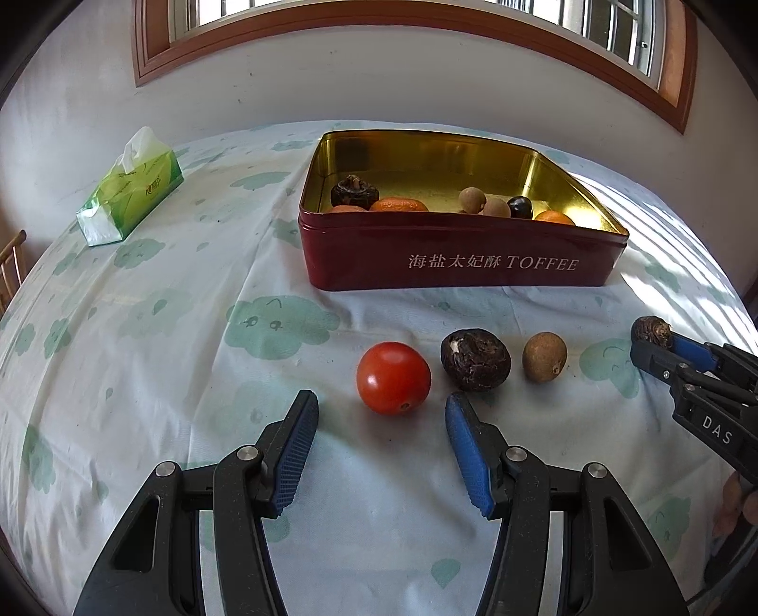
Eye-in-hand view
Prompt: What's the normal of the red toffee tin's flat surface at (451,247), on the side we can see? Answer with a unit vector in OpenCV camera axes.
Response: (0.07, 0.72, -0.69)

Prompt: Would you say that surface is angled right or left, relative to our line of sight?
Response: Right.

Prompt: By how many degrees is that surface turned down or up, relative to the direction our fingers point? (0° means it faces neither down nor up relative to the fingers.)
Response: Down by 34 degrees.

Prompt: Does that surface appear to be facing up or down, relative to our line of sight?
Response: Down.

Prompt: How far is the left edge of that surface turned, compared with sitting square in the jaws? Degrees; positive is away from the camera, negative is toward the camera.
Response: -4

